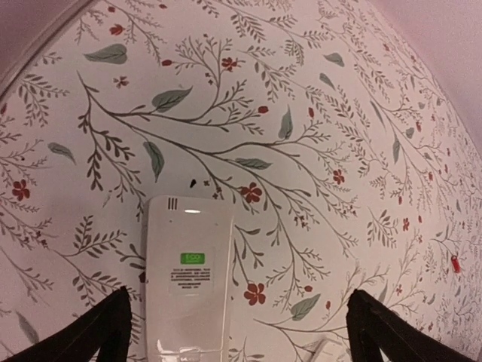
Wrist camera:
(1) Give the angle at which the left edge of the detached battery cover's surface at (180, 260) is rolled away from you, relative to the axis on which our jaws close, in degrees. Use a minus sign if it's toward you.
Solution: -22
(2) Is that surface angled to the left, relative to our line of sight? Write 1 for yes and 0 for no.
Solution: 0
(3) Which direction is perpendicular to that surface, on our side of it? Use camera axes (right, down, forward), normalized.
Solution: (0.37, -0.10, -0.92)
